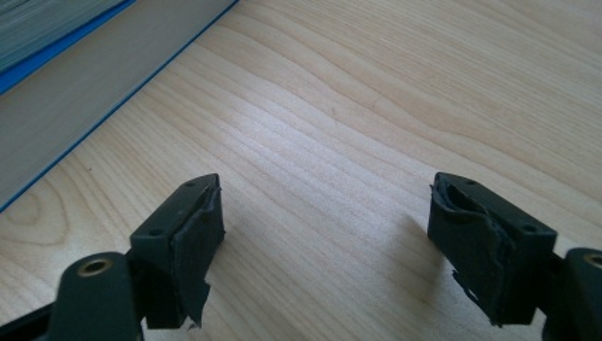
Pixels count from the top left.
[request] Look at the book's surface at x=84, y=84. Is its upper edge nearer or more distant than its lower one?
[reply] Nearer.
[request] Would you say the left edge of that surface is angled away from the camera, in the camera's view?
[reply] No.
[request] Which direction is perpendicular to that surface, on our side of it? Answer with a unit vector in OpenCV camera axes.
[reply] x=0.88, y=0.42, z=-0.23
